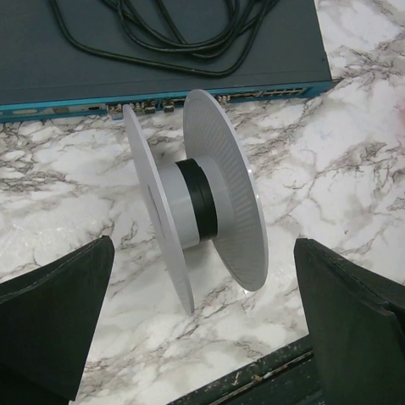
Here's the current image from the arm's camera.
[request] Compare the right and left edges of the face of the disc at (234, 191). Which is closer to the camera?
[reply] Right
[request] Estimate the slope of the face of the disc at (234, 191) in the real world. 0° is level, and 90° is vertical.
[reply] 88 deg
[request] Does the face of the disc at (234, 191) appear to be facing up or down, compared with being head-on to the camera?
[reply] Down
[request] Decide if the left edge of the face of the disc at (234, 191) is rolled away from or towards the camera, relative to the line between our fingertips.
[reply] Away
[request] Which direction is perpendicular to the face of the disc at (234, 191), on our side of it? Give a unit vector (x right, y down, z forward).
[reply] x=-0.93, y=0.27, z=-0.24
